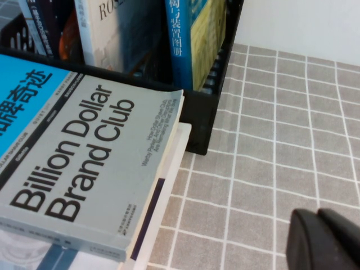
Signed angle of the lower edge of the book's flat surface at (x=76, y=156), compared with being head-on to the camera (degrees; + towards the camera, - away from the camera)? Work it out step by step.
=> Normal (right, down, forward): x=0.09, y=-0.68, z=-0.73
Result: 39
